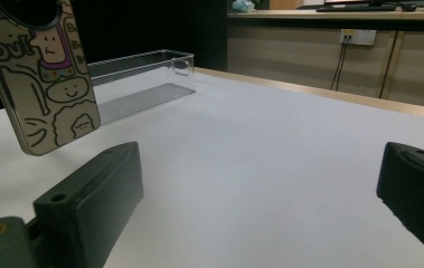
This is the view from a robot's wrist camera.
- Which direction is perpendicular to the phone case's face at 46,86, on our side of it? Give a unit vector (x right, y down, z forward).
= (0.84, 0.14, -0.53)
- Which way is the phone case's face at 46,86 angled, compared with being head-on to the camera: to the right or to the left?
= to the right
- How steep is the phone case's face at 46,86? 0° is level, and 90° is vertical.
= 87°
